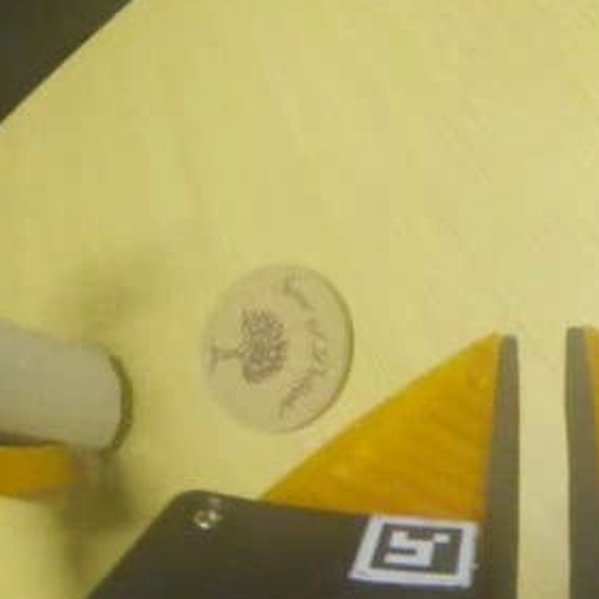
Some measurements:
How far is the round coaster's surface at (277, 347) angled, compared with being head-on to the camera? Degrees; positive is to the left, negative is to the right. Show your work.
Normal (right, down, forward): x=-0.56, y=-0.31, z=-0.76
Result: 38
